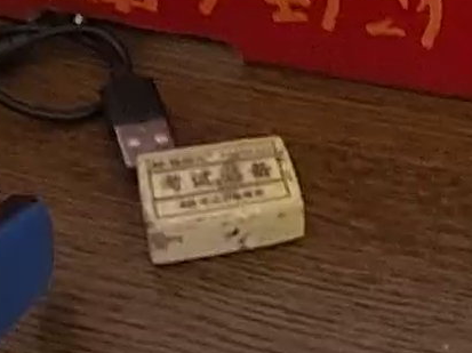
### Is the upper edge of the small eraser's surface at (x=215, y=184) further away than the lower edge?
Yes

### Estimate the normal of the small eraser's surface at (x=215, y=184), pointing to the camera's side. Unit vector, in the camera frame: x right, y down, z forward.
x=-0.04, y=-0.66, z=-0.75

